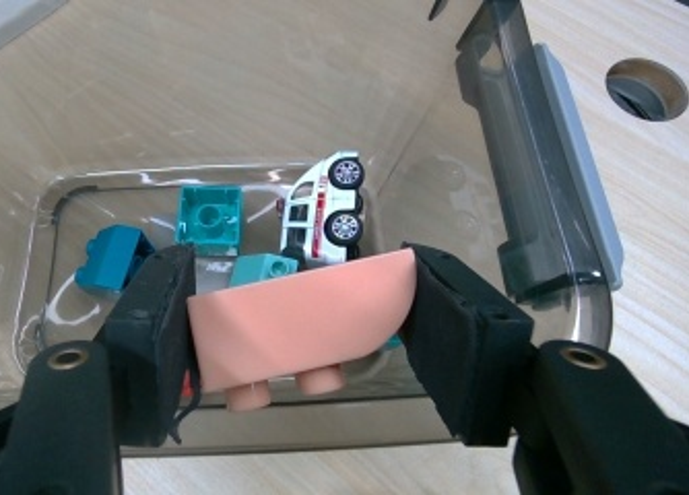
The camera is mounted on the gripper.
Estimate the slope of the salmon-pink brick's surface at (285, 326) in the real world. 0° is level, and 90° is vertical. 21°
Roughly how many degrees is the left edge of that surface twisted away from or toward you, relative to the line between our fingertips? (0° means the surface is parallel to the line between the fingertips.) 6° toward
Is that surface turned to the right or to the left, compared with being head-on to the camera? Right
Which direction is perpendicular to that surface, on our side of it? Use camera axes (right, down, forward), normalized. x=0.29, y=0.00, z=-0.96
